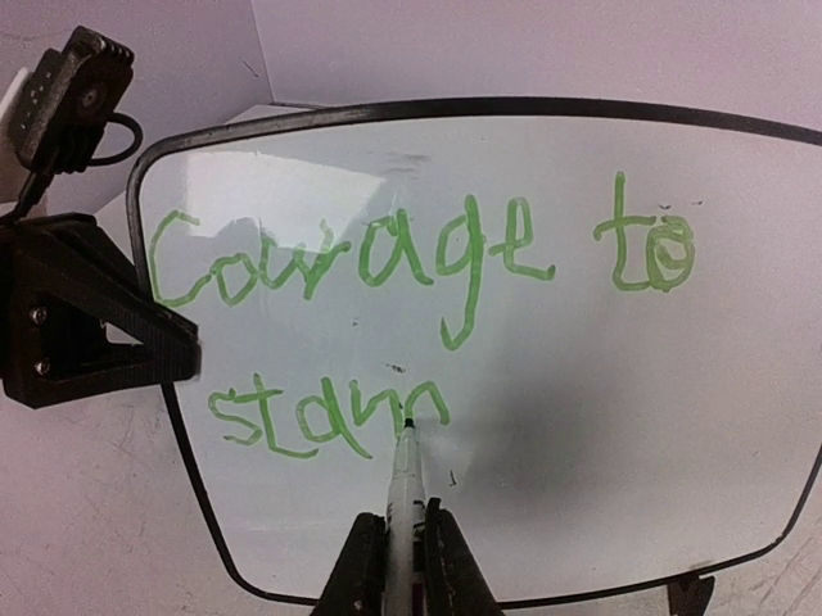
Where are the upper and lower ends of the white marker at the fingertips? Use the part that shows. (x=408, y=418) and (x=402, y=615)
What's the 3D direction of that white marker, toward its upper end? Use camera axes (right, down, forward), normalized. (0.00, -0.14, 0.99)
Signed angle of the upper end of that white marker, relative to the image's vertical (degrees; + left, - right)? -2
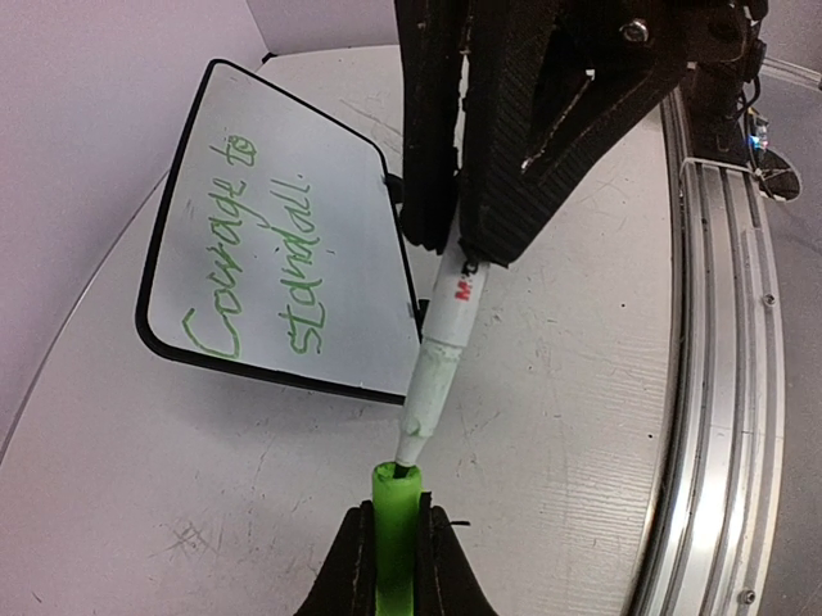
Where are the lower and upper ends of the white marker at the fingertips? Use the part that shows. (x=406, y=467) and (x=475, y=218)
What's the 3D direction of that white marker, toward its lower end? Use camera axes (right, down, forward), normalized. (-0.24, 0.96, 0.17)
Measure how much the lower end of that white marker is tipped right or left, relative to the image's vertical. 15° left.
